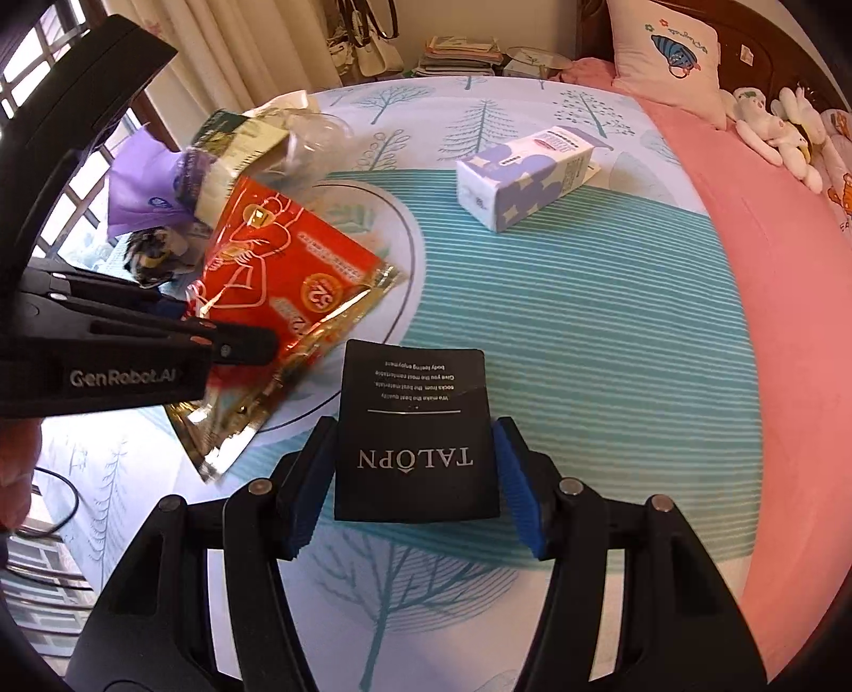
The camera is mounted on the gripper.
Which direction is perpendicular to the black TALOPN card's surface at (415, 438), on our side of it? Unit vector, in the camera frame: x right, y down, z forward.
x=0.10, y=-0.46, z=-0.88
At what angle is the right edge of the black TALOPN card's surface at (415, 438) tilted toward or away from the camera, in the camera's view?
4 deg away
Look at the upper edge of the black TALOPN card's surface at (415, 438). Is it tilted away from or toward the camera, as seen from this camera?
away
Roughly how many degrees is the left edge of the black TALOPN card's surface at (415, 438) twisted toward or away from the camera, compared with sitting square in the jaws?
4 deg toward
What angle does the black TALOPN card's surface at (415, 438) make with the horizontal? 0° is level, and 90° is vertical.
13 deg
